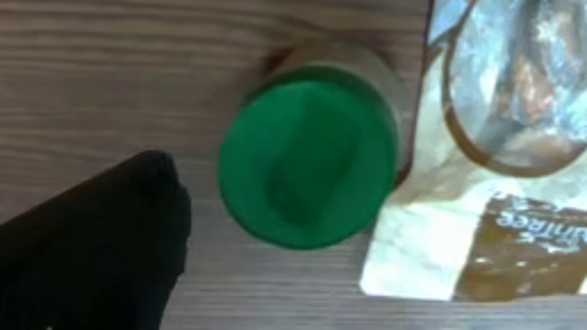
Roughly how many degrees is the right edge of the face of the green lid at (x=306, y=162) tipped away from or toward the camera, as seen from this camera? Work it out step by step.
Normal (right, down, forward): x=-0.14, y=0.32, z=-0.94
Result: 8° toward.

